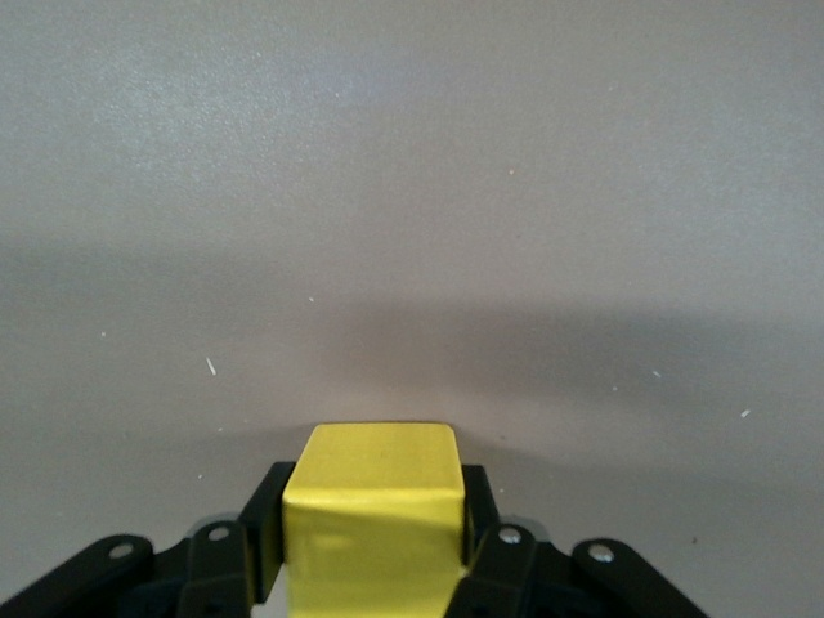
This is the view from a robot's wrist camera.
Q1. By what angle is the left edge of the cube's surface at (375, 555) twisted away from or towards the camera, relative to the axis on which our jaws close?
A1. 2 deg towards the camera.

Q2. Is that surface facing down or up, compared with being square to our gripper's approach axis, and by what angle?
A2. 2 deg down.

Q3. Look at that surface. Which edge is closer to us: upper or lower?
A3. The upper edge.

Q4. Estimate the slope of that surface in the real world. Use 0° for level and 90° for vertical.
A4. 3 deg.

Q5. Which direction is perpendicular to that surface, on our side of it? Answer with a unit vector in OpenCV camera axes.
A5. x=0.03, y=0.14, z=-0.99

